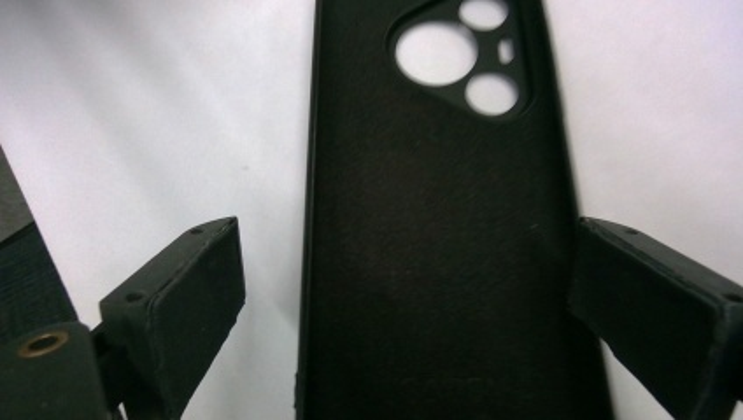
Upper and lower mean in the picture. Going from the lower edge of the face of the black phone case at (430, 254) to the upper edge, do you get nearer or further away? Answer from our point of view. Further away.
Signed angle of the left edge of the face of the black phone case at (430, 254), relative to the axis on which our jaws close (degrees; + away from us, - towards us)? 2
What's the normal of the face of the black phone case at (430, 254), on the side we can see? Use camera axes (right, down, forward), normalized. x=-0.02, y=-0.26, z=-0.97
